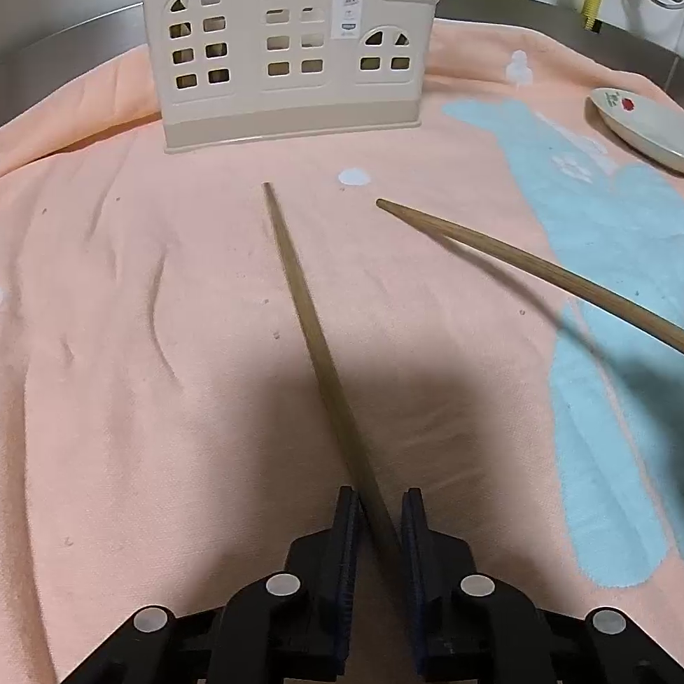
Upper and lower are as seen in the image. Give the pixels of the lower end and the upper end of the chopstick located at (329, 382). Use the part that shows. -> (401, 579) and (265, 183)
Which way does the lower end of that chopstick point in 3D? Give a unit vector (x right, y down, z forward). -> x=0.28, y=0.74, z=-0.60
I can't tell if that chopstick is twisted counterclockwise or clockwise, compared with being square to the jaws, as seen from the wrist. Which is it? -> counterclockwise
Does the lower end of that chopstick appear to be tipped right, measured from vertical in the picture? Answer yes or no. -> yes
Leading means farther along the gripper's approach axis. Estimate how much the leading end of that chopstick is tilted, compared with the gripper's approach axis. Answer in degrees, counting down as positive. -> -43
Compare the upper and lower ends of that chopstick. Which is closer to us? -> the lower end
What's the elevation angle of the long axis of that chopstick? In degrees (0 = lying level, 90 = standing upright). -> 0°
